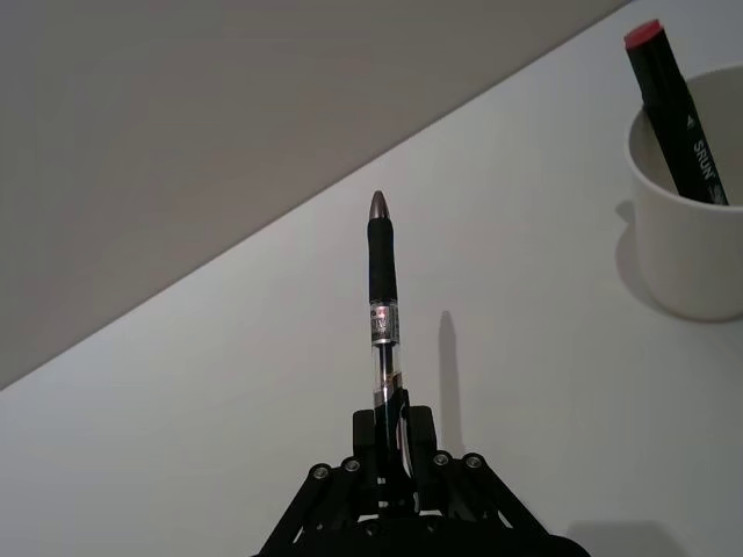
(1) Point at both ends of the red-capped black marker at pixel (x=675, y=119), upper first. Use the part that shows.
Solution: (x=638, y=26) and (x=710, y=209)
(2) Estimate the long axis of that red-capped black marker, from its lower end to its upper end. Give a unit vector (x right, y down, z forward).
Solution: [-0.55, -0.78, -0.30]
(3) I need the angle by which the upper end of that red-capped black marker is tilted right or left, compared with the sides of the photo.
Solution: 22 degrees left
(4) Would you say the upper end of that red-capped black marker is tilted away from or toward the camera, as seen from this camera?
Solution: Toward
